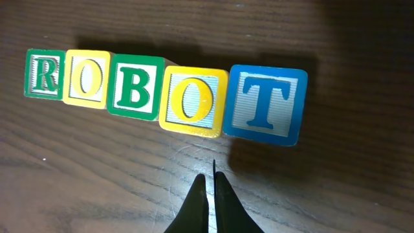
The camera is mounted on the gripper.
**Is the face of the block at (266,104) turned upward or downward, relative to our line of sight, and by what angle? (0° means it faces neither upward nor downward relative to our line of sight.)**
3 degrees up

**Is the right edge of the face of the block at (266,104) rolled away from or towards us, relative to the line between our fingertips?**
towards

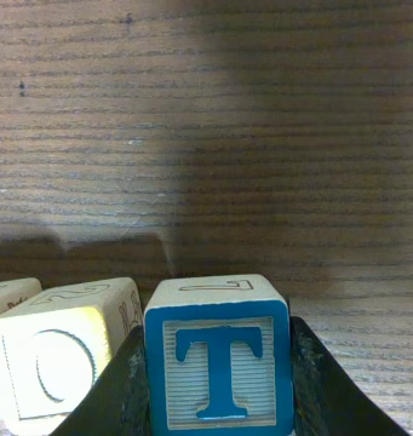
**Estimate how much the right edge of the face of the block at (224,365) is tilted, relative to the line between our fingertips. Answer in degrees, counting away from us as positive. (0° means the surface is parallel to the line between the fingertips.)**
3

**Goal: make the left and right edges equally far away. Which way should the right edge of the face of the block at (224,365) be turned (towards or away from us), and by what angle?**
turn it 5 degrees towards us

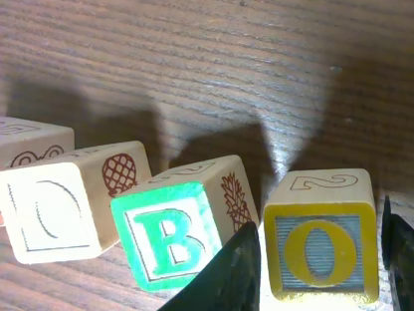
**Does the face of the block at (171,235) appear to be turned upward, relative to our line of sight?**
no

